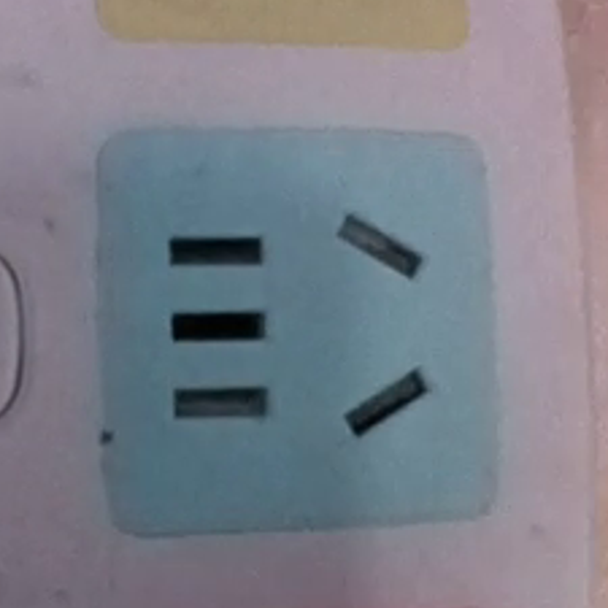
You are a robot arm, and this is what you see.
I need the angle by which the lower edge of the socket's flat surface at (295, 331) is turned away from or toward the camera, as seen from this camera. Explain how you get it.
Normal (right, down, forward): x=0.26, y=-0.13, z=-0.96
Result: Toward the camera by 6°

